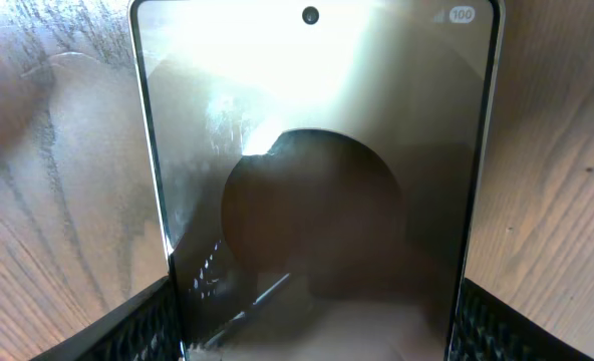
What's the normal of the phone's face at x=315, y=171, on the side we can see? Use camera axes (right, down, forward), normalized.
x=-0.08, y=0.26, z=-0.96
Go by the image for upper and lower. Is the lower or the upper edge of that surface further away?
Lower.
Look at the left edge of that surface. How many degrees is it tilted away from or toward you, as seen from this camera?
Away by 2°.
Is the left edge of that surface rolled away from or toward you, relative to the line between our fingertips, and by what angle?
0°.
